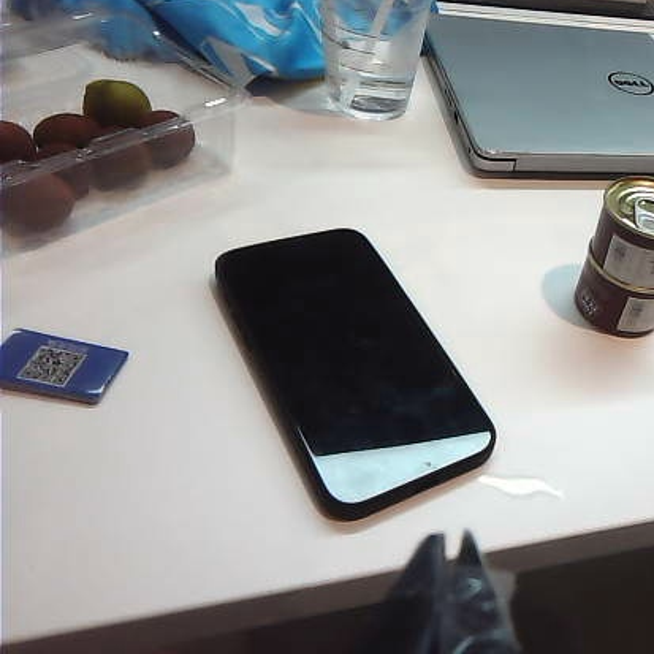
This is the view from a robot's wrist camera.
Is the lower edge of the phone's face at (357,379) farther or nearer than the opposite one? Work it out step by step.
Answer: Normal (right, down, forward): [0.02, -0.68, -0.73]
Result: nearer
